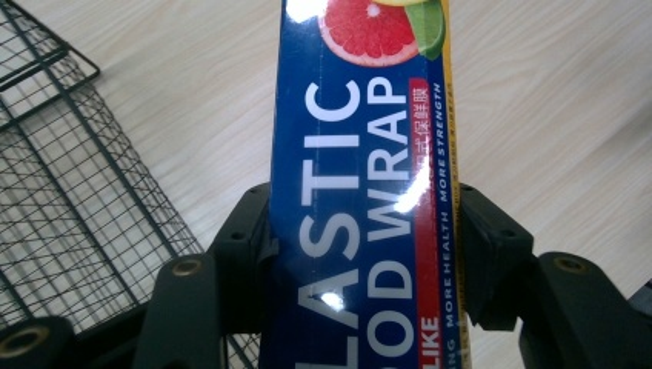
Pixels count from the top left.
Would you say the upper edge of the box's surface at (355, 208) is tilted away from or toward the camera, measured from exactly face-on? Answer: away from the camera
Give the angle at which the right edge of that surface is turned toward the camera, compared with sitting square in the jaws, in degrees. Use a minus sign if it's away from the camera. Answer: 7
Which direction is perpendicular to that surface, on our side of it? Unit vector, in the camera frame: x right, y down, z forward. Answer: [-0.11, -0.25, -0.96]
